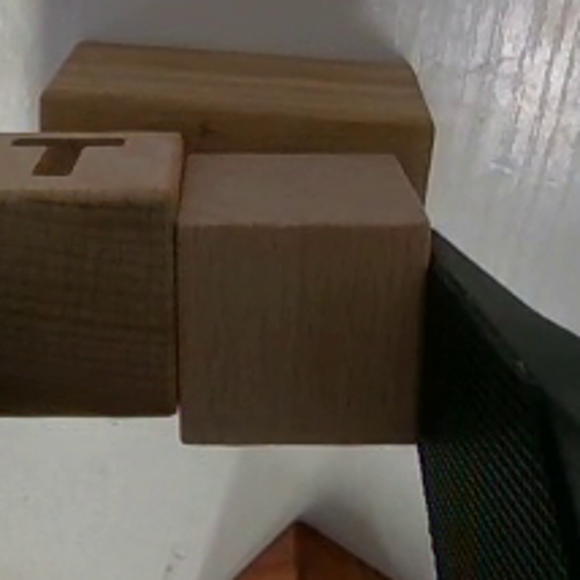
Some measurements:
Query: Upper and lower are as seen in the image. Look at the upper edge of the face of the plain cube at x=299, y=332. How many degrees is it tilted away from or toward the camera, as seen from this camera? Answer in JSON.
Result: {"direction": "toward", "degrees": 24}
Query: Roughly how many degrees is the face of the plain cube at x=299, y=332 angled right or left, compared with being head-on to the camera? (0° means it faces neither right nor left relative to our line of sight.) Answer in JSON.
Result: {"direction": "right", "degrees": 4}
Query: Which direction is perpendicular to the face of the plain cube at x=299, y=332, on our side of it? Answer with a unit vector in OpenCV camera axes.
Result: x=0.06, y=0.37, z=-0.93
